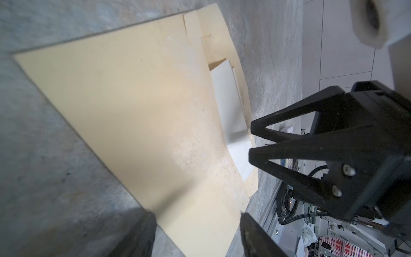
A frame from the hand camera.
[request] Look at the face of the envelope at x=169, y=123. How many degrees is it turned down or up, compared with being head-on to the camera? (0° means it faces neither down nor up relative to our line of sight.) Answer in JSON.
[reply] {"direction": "none", "degrees": 0}
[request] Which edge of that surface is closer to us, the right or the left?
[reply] The left edge.
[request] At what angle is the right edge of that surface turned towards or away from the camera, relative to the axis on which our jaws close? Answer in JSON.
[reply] {"direction": "away", "degrees": 45}
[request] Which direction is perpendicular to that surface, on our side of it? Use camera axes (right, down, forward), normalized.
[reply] [0.75, 0.03, -0.66]
